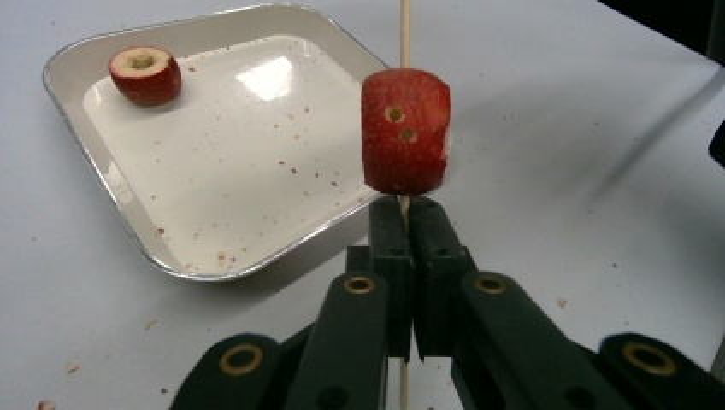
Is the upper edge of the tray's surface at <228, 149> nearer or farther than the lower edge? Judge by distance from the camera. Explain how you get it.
Normal (right, down, forward): (0.18, -0.58, -0.80)
Result: farther

